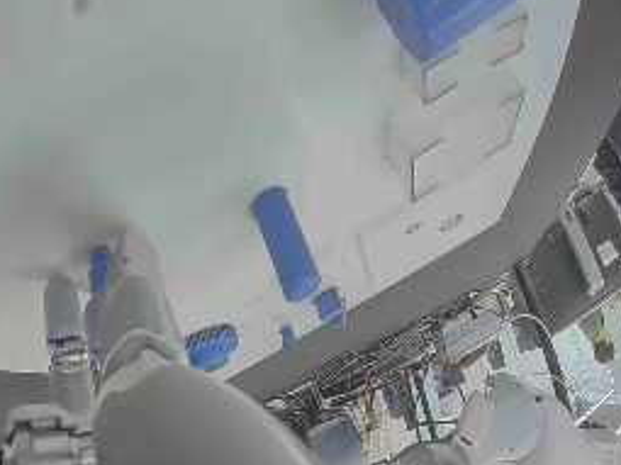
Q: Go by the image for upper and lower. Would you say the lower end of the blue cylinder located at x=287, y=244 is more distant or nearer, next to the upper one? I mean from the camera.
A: Nearer.
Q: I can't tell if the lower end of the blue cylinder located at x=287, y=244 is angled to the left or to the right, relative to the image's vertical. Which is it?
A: Right.
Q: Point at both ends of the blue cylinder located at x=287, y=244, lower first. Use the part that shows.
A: x=309, y=297 and x=264, y=191
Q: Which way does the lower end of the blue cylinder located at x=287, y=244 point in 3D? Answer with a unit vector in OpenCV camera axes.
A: (0.44, 0.78, -0.45)
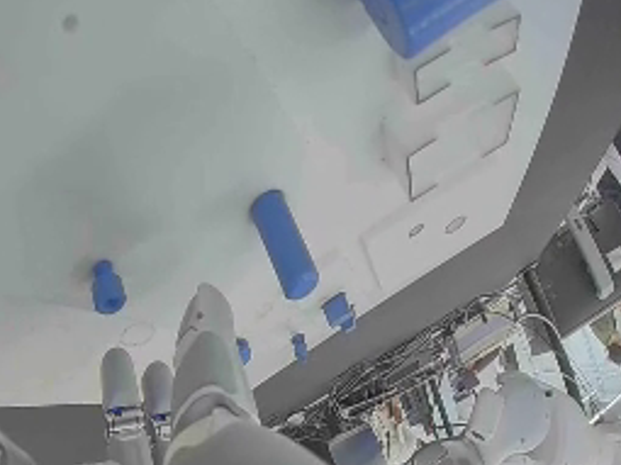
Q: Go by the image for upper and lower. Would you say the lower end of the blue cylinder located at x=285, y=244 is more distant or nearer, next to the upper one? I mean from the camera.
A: Nearer.
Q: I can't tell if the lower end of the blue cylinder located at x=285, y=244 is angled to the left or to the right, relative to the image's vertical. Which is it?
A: Right.
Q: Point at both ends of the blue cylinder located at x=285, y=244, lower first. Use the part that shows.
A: x=306, y=294 and x=262, y=194
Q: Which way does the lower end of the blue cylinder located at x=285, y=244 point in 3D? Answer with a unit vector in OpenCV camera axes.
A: (0.43, 0.75, -0.50)
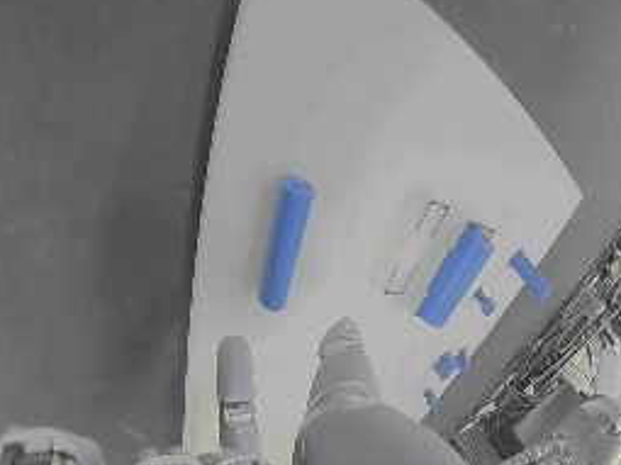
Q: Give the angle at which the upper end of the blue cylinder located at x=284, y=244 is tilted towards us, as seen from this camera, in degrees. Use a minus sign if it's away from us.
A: 33
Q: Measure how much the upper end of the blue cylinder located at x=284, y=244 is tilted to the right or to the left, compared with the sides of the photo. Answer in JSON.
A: {"direction": "right", "degrees": 13}
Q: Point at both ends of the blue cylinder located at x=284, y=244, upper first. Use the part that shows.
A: x=300, y=178 and x=270, y=310
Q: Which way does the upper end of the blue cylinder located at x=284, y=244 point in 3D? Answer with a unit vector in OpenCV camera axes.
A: (0.28, -0.83, -0.49)
